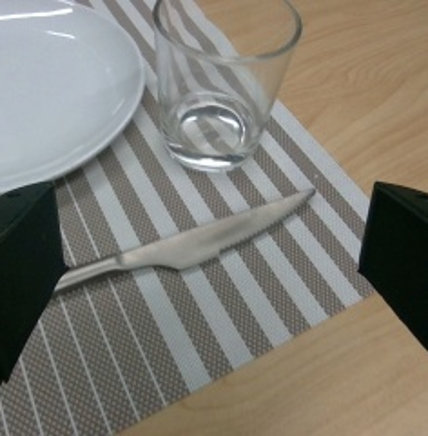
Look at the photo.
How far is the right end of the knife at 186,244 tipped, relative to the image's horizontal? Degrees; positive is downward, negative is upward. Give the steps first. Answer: Ends: right 317,203; left 52,286
Result: -17
